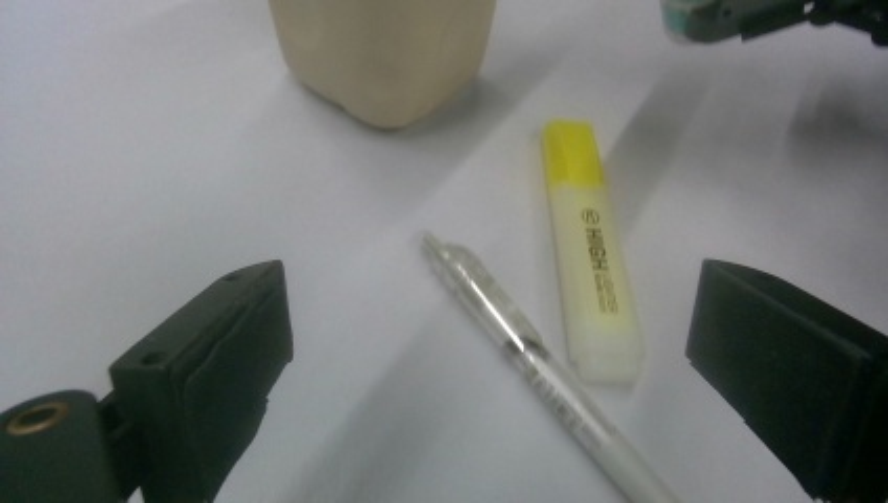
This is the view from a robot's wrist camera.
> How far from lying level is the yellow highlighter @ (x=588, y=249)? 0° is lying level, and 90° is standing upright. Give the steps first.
Ends: upper (x=564, y=118); lower (x=611, y=384)
Axis, lower to upper (right, down, forward): [0.02, -0.85, 0.53]
Up: [0.11, -0.52, -0.85]
Result: 0 degrees
